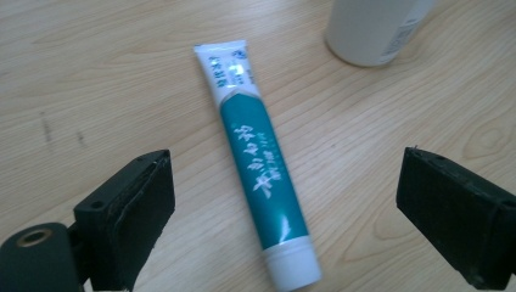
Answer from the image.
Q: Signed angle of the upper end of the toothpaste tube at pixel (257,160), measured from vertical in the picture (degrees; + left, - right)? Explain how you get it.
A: Ends: upper (217,38); lower (300,287)
Result: 18
